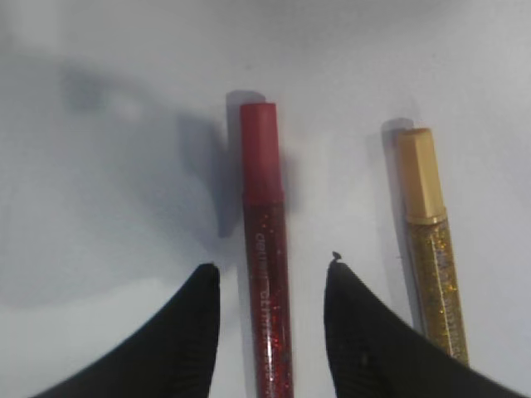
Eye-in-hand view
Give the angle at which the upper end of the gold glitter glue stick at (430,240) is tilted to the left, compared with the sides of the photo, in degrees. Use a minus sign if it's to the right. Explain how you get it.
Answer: Ends: upper (414,129); lower (448,363)
Result: 8
